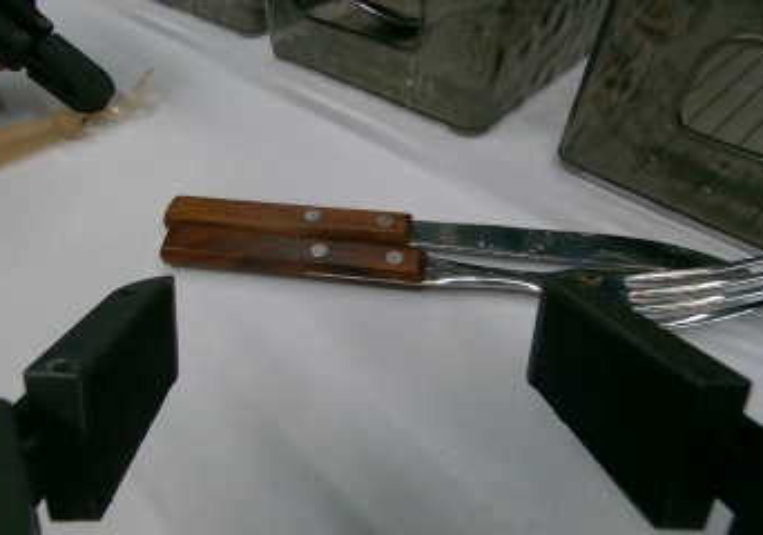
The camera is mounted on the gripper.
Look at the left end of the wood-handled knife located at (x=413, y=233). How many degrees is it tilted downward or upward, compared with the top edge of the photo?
up by 6 degrees
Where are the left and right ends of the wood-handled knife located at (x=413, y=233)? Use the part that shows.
(x=166, y=209) and (x=721, y=263)
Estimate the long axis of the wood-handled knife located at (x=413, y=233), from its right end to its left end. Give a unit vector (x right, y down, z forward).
x=-0.99, y=-0.11, z=0.02
